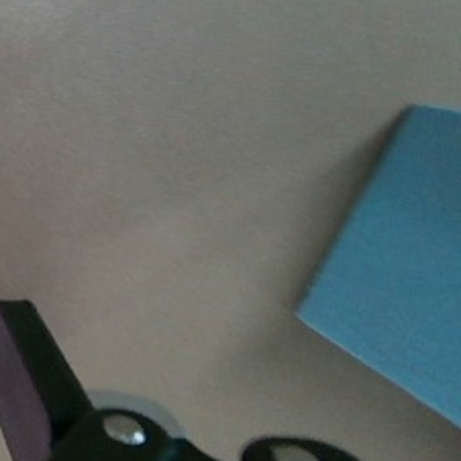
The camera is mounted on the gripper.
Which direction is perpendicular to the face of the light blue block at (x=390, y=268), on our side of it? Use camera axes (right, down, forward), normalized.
x=-0.80, y=-0.39, z=-0.46
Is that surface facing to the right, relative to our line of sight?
No
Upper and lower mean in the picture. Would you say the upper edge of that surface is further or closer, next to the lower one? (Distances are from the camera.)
Further
